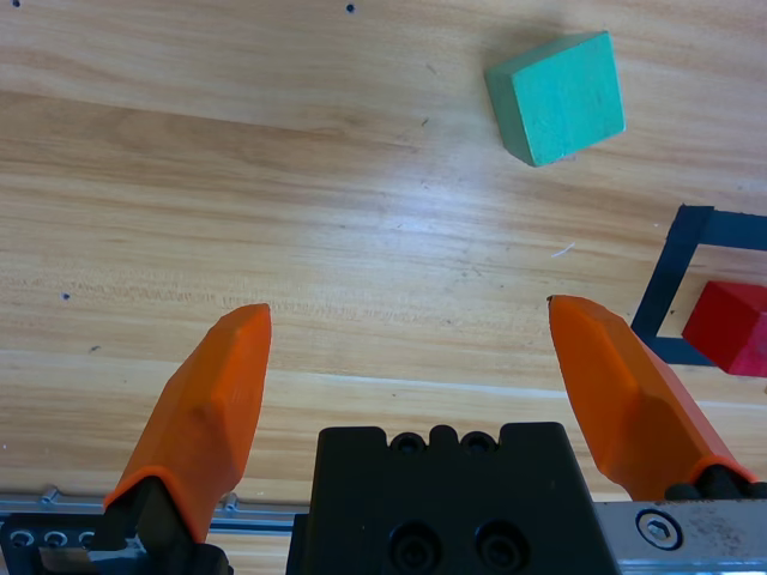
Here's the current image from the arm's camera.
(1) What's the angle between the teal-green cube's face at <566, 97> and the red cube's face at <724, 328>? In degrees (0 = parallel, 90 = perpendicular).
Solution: 88 degrees
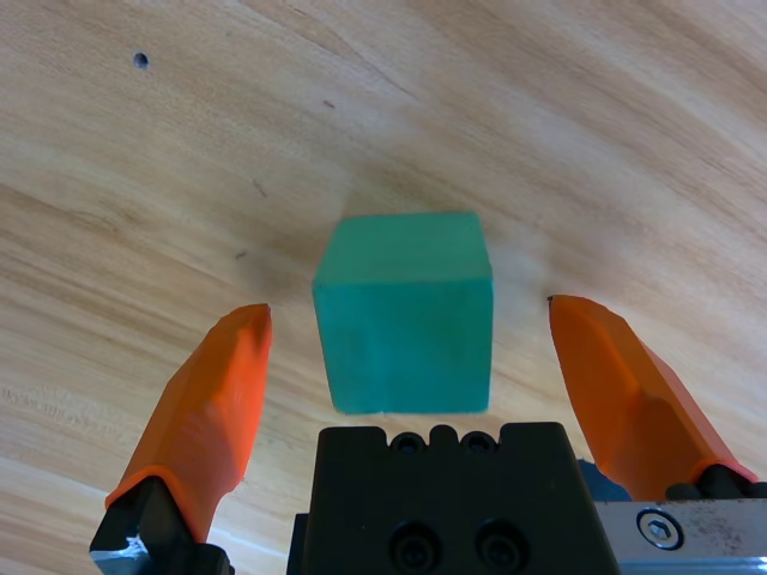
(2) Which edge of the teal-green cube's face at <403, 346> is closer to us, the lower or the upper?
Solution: Upper
